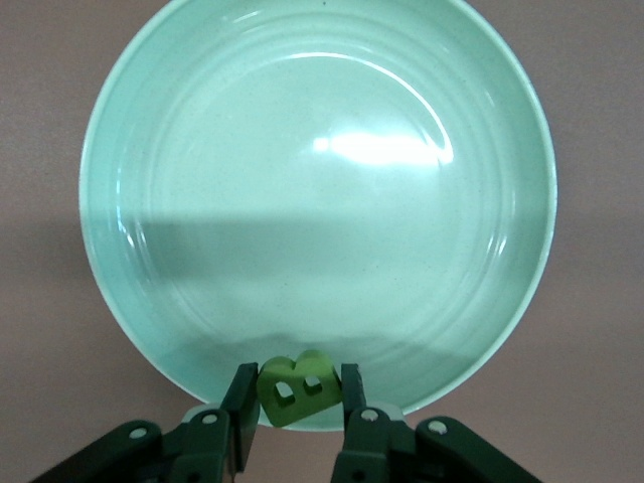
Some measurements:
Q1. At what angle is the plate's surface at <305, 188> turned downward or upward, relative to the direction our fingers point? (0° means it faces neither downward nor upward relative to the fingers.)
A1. 1° down.

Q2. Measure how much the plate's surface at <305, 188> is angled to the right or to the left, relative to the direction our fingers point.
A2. 0°.

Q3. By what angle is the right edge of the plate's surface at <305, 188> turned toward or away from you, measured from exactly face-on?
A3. 2° toward.

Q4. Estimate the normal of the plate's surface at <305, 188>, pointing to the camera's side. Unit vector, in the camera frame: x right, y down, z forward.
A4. [0.01, 0.12, -0.99]

